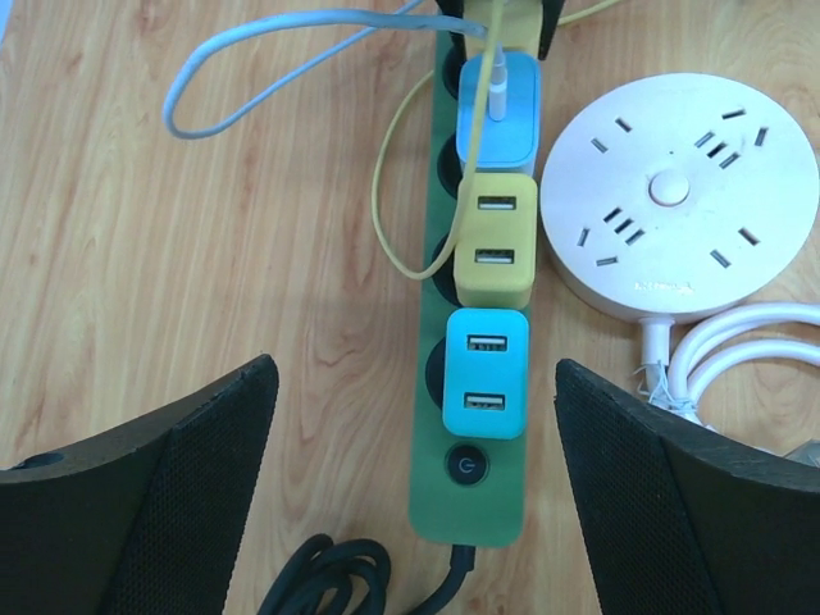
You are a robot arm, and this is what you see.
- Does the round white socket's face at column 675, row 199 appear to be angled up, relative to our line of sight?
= Yes
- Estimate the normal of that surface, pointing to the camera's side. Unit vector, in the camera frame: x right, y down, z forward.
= [-0.32, -0.19, -0.93]
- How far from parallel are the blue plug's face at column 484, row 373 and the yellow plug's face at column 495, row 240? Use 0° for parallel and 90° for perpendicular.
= 3°
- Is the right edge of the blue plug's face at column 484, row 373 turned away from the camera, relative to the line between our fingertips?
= No
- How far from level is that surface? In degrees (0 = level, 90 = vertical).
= 8°
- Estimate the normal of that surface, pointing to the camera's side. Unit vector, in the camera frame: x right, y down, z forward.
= [-0.20, -0.13, -0.97]
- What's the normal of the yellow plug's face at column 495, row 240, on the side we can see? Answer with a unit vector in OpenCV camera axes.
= [-0.22, -0.17, -0.96]
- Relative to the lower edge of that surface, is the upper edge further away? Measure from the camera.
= Yes
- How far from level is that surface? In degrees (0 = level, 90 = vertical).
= 6°
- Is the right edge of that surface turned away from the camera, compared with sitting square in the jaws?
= No
